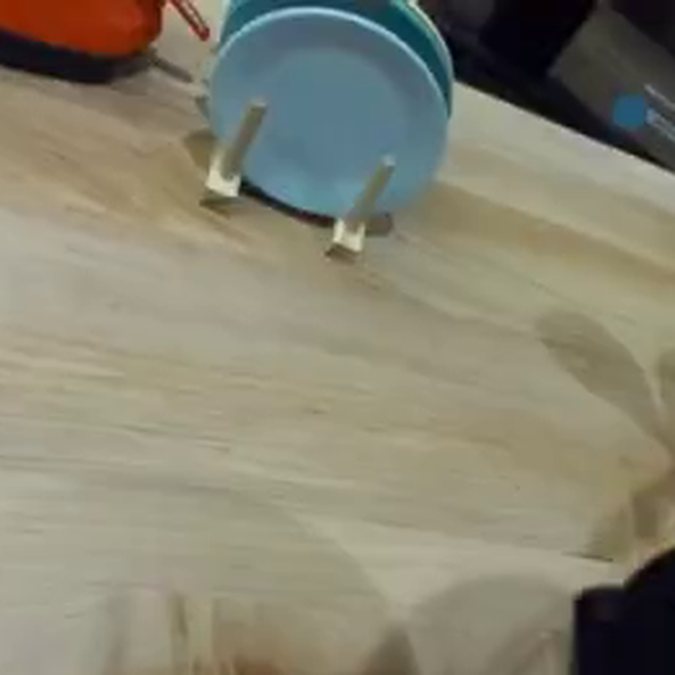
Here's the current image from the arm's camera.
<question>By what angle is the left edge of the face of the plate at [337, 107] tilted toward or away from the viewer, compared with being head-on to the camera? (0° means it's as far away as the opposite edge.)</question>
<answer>7° away from the viewer.</answer>
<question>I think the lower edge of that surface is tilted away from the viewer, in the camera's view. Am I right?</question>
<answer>Yes.</answer>
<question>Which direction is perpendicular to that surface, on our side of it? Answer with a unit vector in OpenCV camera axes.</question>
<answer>[-0.08, 0.74, -0.67]</answer>
